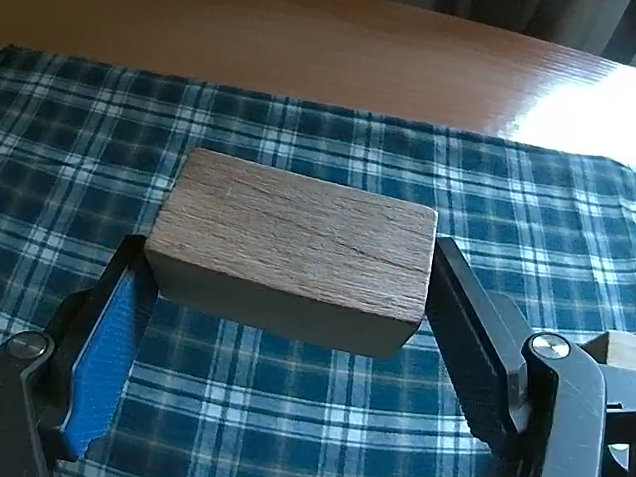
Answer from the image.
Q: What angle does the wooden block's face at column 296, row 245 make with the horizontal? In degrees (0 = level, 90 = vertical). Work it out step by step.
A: Normal (right, down, forward): x=0.11, y=-0.44, z=-0.89
Up: x=0.18, y=-0.51, z=-0.84
Result: 6°
